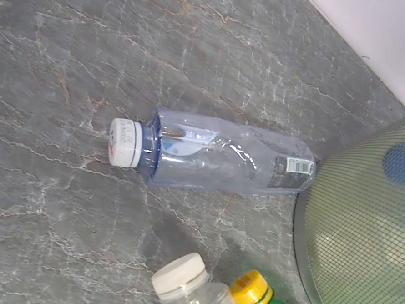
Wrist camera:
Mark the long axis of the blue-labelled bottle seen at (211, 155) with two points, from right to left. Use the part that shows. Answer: (315, 170) and (109, 140)
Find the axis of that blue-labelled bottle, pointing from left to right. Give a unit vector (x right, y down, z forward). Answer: (0.91, 0.12, 0.39)
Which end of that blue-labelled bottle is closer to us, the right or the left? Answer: The left end.
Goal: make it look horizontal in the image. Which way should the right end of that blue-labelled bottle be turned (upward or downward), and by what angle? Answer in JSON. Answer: {"turn": "up", "degrees": 8}
